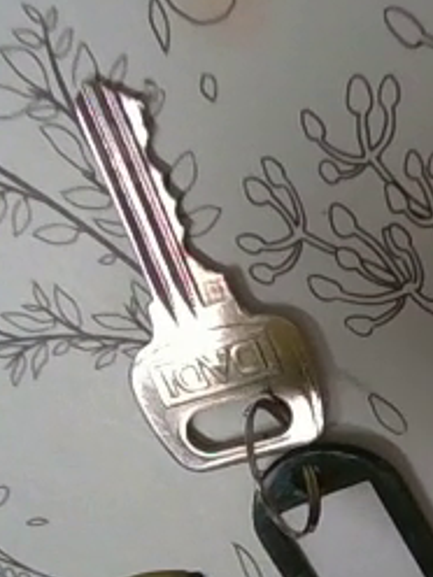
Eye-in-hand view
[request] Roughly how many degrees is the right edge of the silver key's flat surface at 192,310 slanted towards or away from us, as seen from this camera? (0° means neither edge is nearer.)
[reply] Towards by 16 degrees.
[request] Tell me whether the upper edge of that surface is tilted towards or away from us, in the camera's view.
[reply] Towards.
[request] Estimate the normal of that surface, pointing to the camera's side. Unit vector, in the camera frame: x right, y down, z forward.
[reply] x=-0.23, y=0.33, z=-0.91
